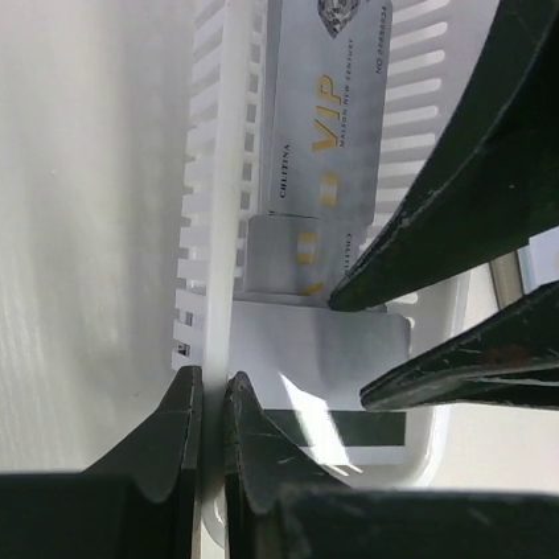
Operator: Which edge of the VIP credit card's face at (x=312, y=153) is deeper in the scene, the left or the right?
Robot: The right edge
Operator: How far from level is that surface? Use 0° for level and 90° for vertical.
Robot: 4 deg
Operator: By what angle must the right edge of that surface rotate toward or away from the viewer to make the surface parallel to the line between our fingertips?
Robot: Turn it toward the viewer by 24 deg
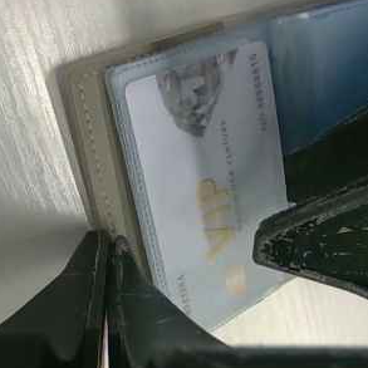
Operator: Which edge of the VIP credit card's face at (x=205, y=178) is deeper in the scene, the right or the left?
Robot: The right edge
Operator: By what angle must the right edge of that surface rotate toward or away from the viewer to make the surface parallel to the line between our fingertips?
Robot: Turn it toward the viewer by 26 deg
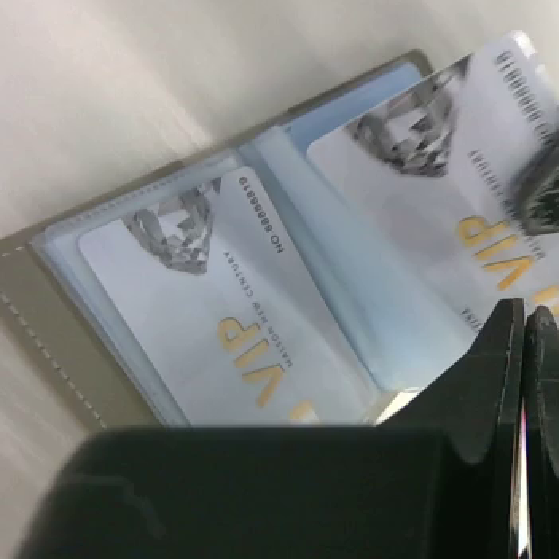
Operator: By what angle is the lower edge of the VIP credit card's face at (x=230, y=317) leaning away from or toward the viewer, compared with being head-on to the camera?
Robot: Away from the viewer by 3 deg
